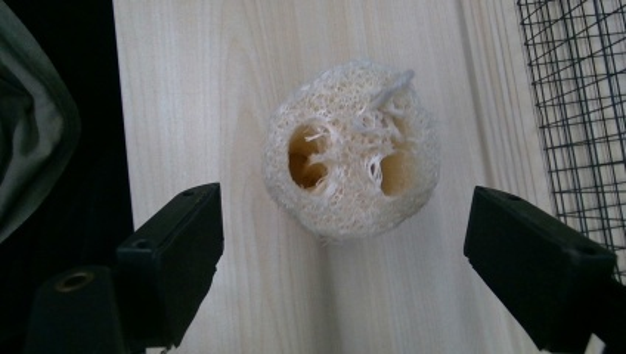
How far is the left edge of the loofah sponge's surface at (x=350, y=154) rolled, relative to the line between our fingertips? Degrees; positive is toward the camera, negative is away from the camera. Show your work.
Normal (right, down, forward): [0.01, 0.08, -1.00]
Line between the fingertips: [1.00, 0.01, 0.01]
Result: 0
